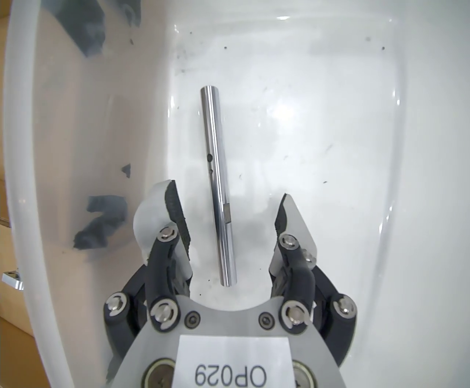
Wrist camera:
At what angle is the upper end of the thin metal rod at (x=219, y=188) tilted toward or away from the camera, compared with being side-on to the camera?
4° toward.
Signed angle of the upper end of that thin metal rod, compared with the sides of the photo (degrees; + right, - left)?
-6
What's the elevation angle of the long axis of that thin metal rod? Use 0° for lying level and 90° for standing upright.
1°.
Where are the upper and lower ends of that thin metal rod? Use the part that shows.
(x=208, y=85) and (x=229, y=286)
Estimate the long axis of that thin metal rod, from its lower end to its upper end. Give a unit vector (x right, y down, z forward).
x=-0.10, y=-0.99, z=-0.09
